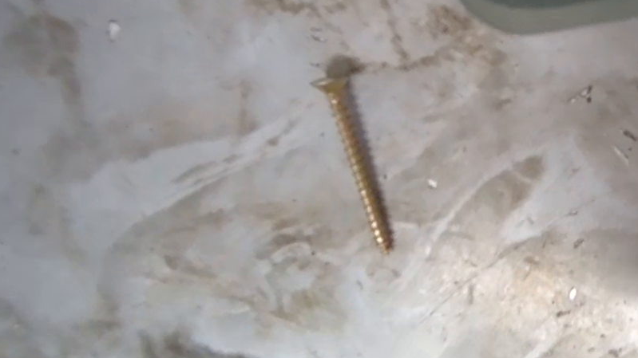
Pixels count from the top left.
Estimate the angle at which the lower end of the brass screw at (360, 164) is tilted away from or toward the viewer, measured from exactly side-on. Away from the viewer by 3°
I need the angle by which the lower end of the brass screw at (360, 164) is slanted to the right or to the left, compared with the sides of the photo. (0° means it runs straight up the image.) To the right by 18°
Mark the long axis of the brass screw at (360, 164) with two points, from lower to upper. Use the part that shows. (388, 251) and (331, 74)
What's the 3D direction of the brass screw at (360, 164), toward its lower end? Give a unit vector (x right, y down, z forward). (0.29, 0.96, 0.05)
